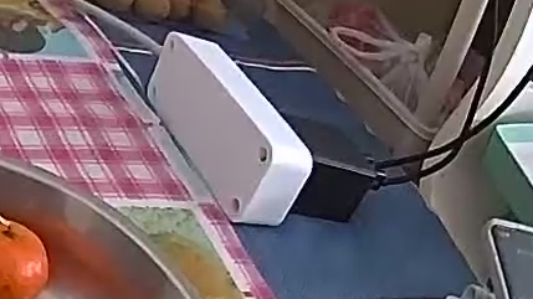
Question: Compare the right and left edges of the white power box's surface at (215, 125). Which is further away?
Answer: left

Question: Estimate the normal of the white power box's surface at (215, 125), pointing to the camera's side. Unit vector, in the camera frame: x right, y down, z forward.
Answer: [-0.71, -0.15, -0.69]

